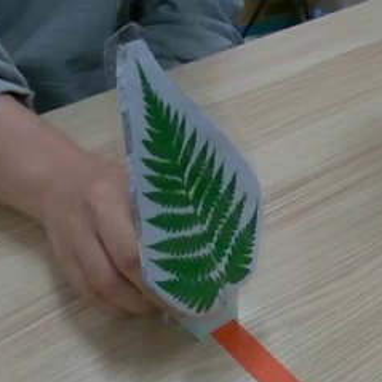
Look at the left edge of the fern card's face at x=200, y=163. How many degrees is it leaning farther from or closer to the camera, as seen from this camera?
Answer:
Closer by 25 deg.
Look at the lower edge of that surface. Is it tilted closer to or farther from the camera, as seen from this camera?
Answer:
Farther.
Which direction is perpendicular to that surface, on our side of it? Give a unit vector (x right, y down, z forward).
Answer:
x=0.41, y=0.20, z=-0.89
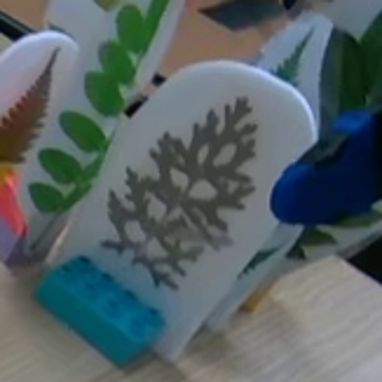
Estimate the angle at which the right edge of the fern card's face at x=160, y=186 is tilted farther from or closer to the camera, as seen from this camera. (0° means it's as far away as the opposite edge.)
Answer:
Closer by 27 deg.
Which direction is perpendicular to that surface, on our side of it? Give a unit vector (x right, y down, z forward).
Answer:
x=-0.42, y=0.29, z=-0.86
